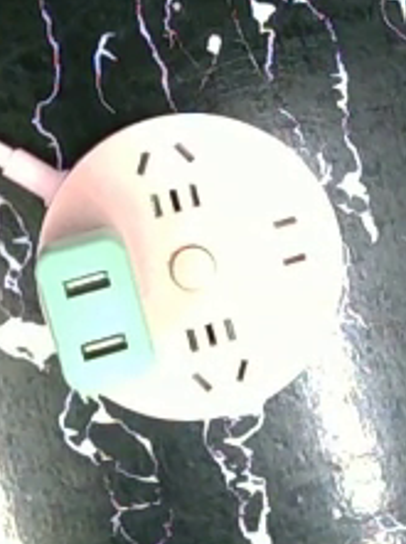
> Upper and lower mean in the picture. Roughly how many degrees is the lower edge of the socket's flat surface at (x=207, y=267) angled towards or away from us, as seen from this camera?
away by 6°
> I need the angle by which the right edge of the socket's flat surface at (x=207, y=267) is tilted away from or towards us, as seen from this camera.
away by 7°
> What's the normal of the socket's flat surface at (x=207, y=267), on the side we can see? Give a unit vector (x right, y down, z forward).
(0.11, 0.11, -0.99)
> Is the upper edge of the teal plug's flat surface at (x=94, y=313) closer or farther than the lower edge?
closer
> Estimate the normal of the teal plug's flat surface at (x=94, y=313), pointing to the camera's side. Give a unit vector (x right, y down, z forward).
(0.08, 0.11, -0.99)
